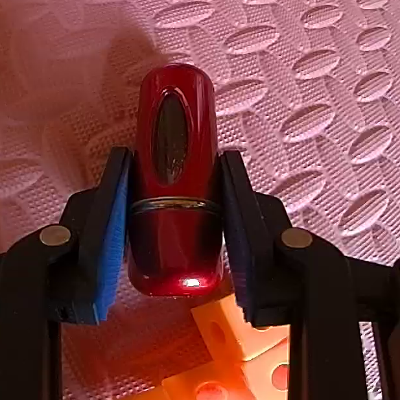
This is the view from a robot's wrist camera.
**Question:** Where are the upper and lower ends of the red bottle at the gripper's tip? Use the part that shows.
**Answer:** (180,64) and (172,296)

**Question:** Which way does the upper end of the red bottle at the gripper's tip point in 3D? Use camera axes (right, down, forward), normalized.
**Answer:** (0.01, -0.97, 0.25)

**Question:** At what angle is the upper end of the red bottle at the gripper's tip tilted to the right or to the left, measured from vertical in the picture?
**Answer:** To the right by 2 degrees.

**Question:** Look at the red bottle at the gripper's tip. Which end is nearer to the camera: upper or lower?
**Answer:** The lower end.

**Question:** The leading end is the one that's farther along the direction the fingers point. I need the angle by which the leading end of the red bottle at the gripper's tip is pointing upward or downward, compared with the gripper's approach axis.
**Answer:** Upward by 40 degrees.

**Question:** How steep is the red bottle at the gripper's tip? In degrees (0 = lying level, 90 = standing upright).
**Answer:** 0 degrees.

